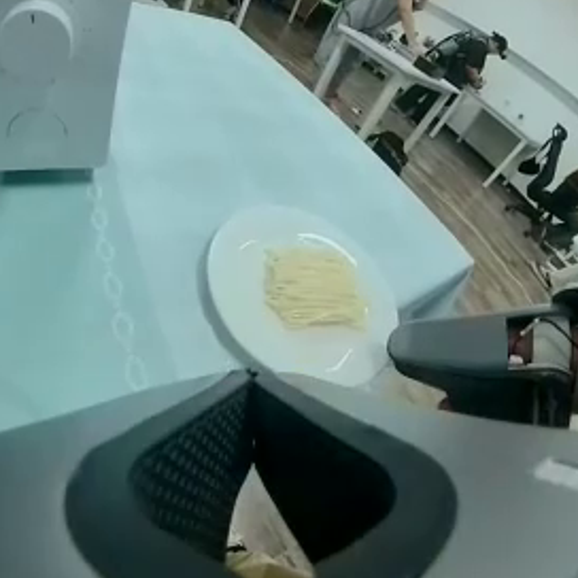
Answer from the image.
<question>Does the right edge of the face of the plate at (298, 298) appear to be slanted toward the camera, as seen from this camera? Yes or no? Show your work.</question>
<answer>Normal (right, down, forward): [0.42, -0.50, -0.76]
Result: No.</answer>
